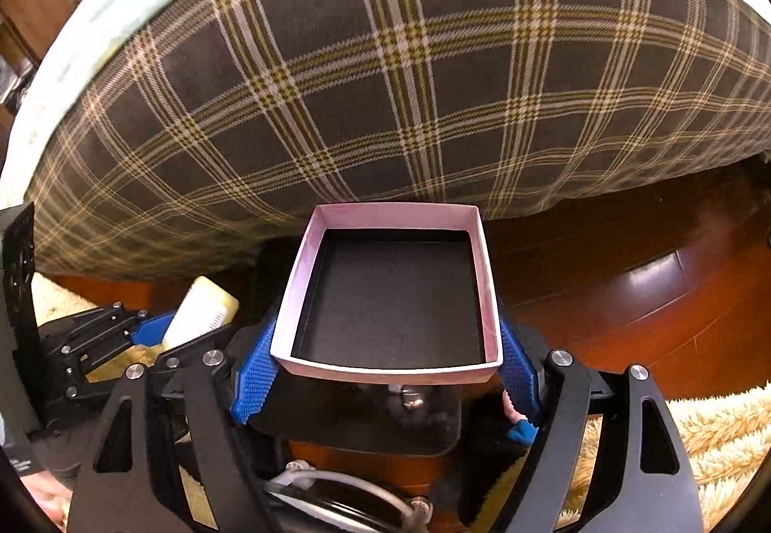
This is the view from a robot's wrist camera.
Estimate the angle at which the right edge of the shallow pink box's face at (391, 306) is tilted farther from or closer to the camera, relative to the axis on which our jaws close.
3° closer
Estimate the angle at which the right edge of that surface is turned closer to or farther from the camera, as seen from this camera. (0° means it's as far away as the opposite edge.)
2° closer
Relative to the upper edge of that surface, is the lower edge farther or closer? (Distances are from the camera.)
Closer
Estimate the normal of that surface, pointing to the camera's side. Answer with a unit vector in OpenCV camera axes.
(-0.05, -0.62, -0.78)
